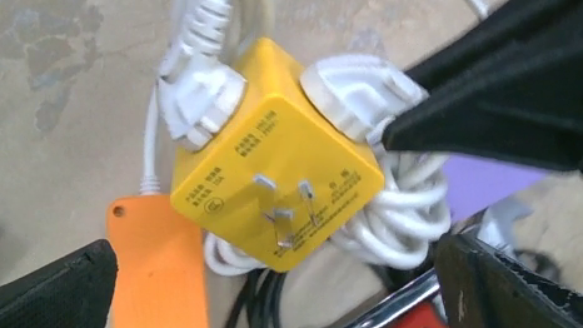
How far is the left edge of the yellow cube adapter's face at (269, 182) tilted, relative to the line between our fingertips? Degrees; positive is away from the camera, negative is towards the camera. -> -7
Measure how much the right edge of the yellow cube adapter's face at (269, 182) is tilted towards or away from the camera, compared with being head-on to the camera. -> 4 degrees away
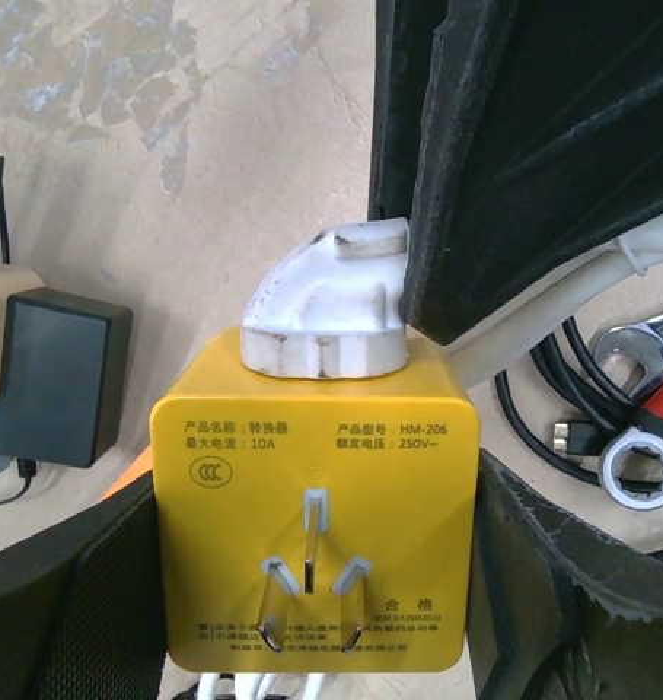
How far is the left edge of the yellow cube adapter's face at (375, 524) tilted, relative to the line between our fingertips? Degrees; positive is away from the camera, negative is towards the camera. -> -2
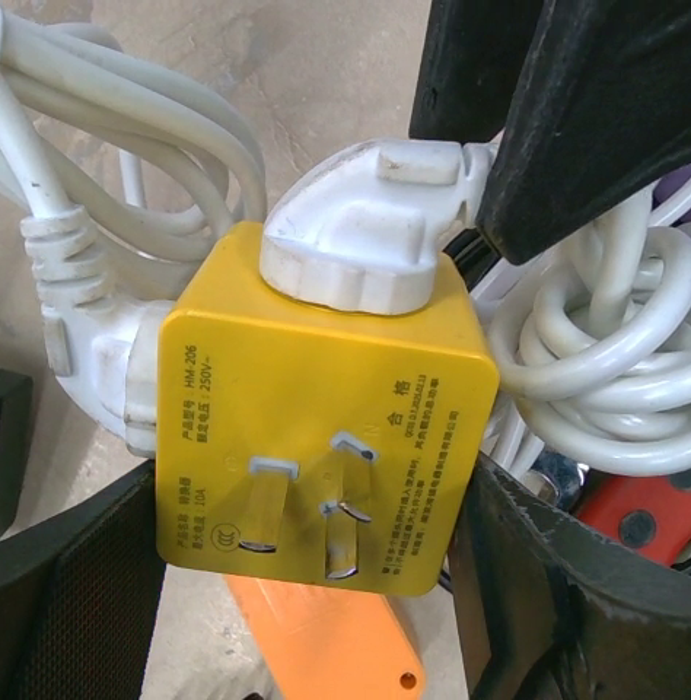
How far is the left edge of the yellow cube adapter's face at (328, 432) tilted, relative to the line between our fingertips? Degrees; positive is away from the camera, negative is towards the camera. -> 1
